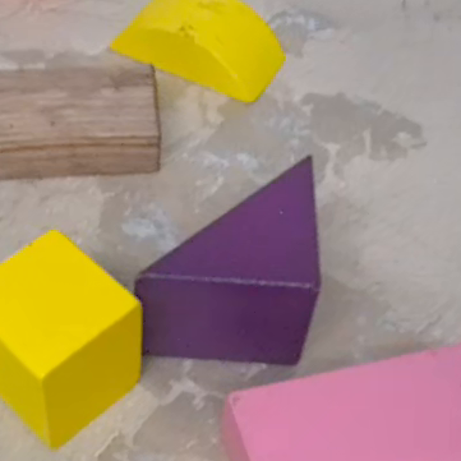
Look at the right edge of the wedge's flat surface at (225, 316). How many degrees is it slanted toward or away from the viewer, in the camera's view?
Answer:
2 degrees away
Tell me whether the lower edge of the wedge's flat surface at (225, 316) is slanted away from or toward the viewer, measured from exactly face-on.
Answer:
Away
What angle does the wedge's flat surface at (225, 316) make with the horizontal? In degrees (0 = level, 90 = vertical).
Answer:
89 degrees
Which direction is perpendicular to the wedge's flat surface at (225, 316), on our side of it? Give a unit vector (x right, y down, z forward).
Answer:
[0.04, 0.71, -0.71]
